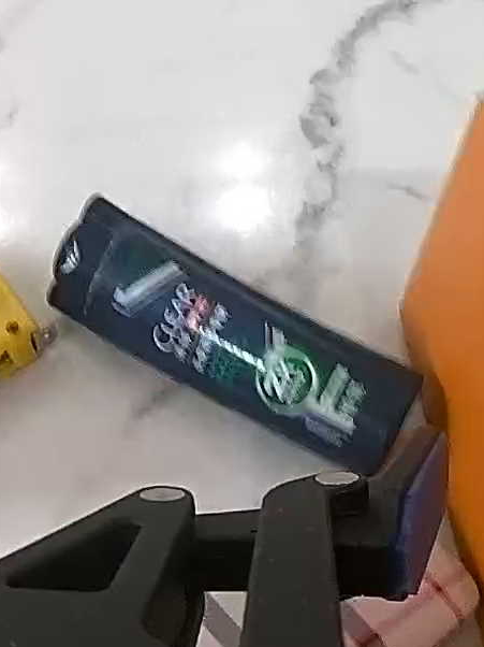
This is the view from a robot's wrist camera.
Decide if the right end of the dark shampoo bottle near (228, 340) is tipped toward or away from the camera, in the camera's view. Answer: Toward.
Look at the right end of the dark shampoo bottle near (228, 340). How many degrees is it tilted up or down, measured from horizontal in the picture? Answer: Down by 30 deg.
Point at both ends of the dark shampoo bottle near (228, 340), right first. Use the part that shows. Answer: (401, 436) and (62, 238)
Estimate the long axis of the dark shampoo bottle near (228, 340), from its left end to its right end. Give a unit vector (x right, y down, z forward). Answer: [0.85, 0.47, -0.24]
